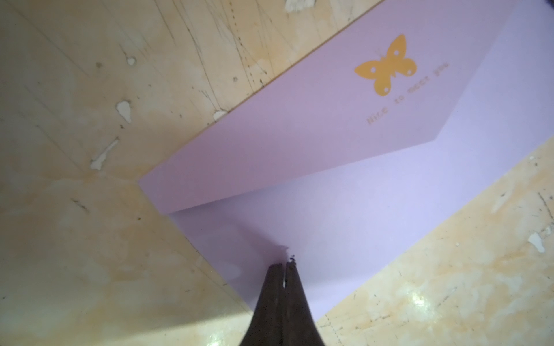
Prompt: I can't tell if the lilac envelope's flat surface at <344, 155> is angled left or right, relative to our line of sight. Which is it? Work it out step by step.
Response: Normal (right, down, forward): x=0.15, y=0.25, z=-0.96
Result: right

